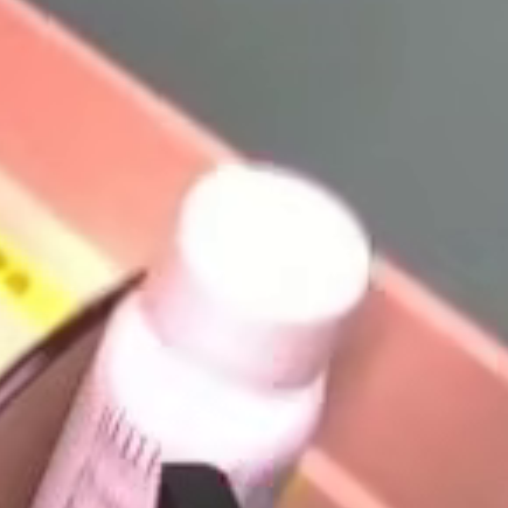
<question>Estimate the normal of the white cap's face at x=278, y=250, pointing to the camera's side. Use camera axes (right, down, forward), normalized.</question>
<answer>(0.31, -0.59, -0.74)</answer>
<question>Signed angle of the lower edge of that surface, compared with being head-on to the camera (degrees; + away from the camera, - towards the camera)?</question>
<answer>-39</answer>
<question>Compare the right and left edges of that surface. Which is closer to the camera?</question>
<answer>left</answer>
